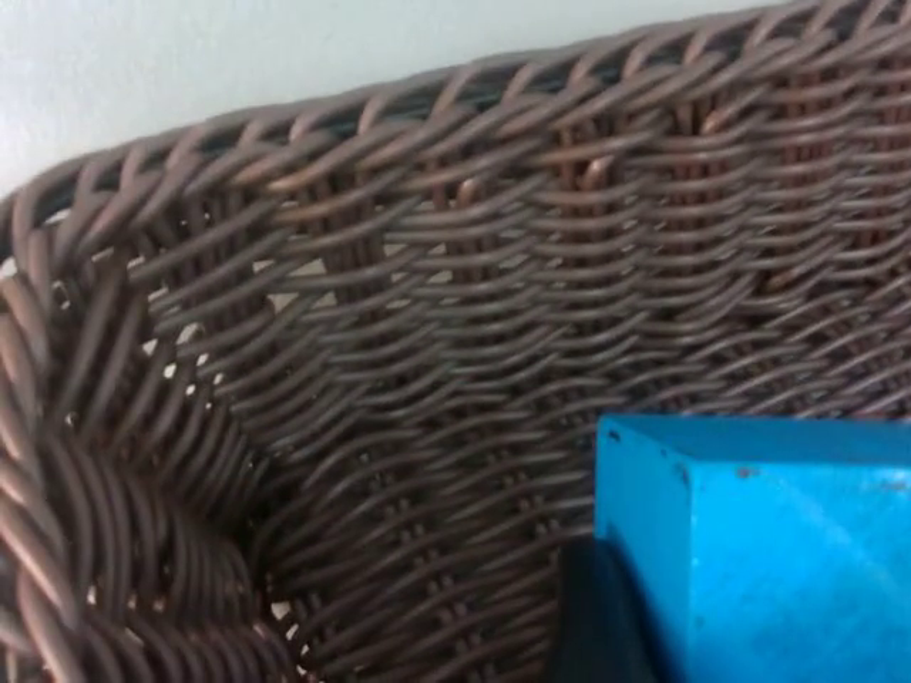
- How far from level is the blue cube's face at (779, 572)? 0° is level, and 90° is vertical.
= 25°
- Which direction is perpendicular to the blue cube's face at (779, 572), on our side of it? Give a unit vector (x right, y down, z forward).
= x=-0.07, y=-0.04, z=-1.00
